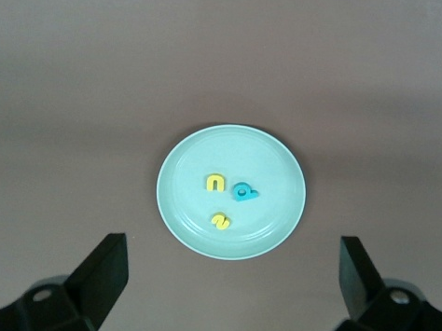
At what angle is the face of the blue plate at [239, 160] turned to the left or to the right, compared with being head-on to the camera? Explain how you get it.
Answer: Normal (right, down, forward): (-0.10, 0.38, -0.92)
Result: left by 3 degrees
